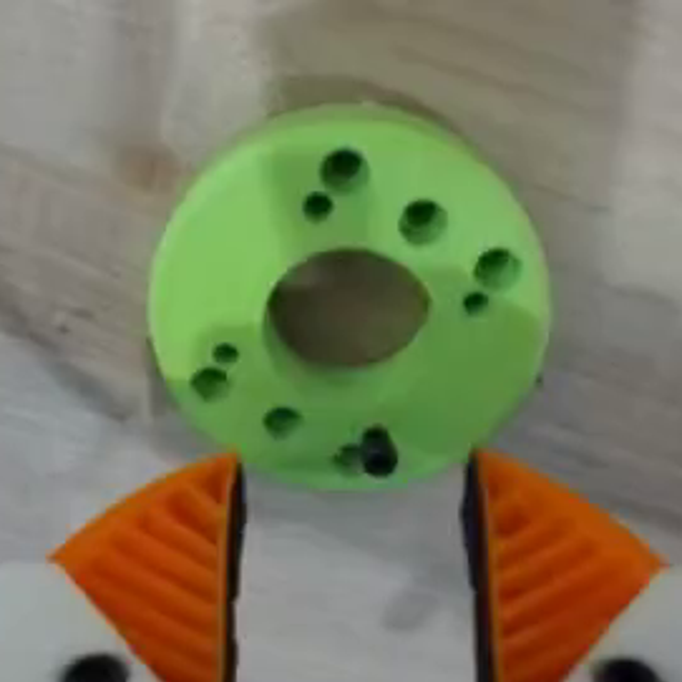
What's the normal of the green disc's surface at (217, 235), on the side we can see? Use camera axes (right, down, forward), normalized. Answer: x=-0.02, y=0.42, z=-0.91
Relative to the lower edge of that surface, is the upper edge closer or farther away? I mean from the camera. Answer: Closer.
